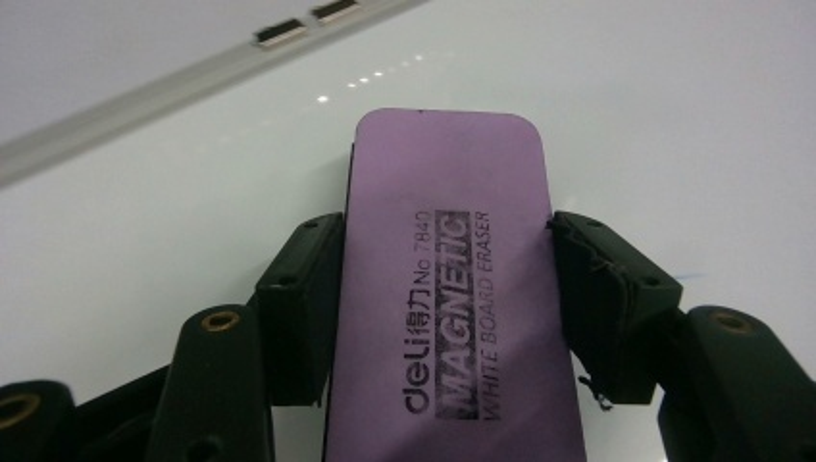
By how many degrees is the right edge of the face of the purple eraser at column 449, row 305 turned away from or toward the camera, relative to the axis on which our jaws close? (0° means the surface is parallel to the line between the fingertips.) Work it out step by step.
Normal (right, down, forward): (0.05, -0.43, -0.90)
Line between the fingertips: (1.00, 0.01, 0.00)
Result: 3° away
